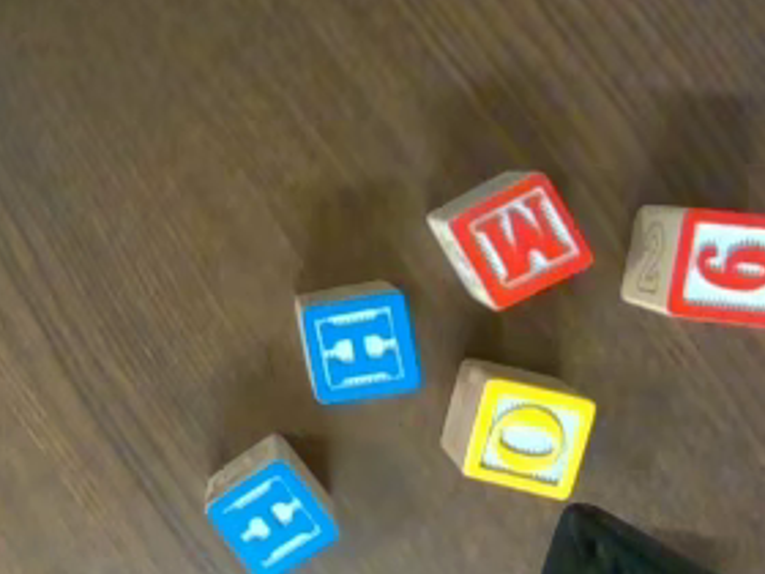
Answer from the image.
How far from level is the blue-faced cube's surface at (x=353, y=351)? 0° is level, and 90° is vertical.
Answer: 1°.
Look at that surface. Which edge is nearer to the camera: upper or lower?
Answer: Upper.
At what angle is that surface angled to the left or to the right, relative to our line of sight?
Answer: 7° right.
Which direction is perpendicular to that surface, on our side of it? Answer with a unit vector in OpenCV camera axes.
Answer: x=0.15, y=0.12, z=-0.98
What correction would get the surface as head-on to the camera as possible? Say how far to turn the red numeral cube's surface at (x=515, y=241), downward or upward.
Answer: Turn it 4° up.
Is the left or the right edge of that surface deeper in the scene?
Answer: Right.
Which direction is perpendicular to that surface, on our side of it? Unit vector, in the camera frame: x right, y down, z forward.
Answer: x=0.15, y=0.12, z=-0.98
